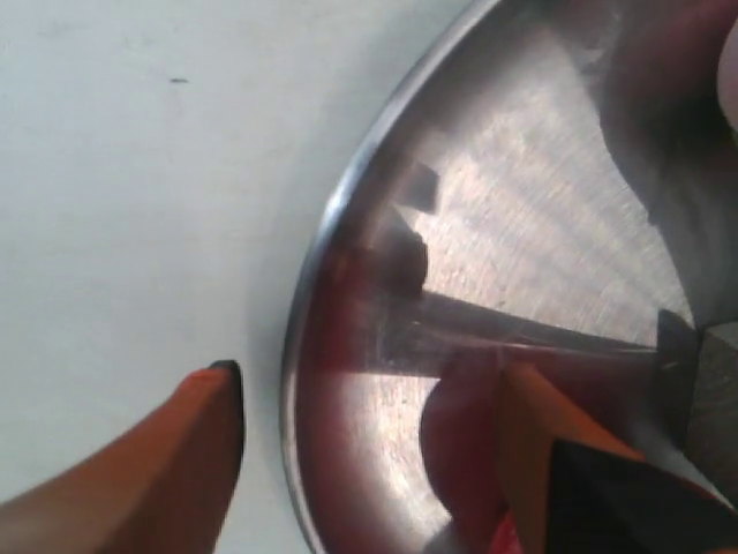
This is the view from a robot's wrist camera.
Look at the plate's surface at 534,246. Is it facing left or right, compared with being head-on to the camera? Right.
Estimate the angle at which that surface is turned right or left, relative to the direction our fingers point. Right by 12°.
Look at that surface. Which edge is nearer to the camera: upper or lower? Upper.
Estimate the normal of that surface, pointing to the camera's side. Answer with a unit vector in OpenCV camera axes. (0.21, 0.36, -0.91)
